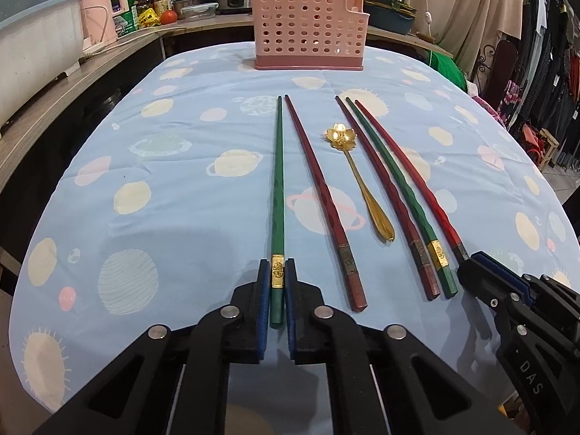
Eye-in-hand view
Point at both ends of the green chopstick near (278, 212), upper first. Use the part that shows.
(279, 96) and (276, 328)

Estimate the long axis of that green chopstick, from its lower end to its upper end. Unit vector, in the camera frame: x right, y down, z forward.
x=-0.02, y=-0.80, z=0.60

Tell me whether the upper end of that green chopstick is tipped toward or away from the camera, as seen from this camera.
away

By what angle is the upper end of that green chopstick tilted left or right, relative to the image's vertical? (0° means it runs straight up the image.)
1° right

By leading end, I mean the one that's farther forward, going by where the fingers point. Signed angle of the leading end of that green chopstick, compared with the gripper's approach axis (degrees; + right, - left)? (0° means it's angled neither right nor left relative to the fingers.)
1

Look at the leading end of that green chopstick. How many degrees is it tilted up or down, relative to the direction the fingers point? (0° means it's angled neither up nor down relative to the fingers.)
35° up

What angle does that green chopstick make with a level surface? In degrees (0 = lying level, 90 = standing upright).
1°

